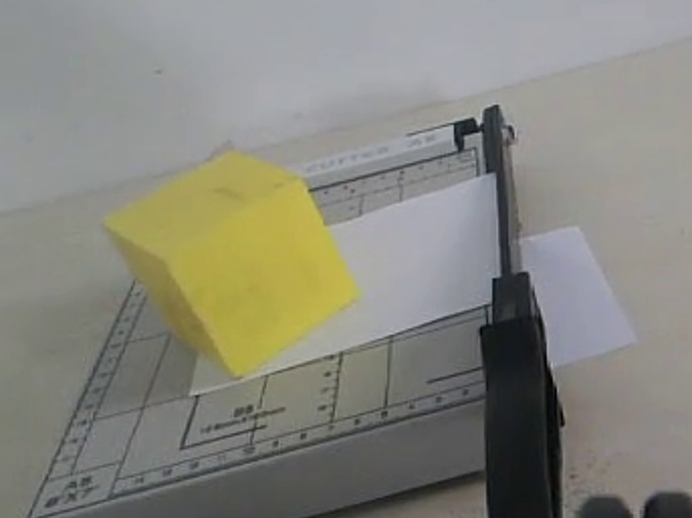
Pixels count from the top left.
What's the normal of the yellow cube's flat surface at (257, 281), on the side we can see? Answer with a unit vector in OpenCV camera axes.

(0.51, 0.24, -0.83)

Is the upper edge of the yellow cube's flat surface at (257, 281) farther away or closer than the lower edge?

closer

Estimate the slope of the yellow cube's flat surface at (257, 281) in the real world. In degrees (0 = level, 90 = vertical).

89°

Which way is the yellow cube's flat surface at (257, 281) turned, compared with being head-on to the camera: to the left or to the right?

to the right

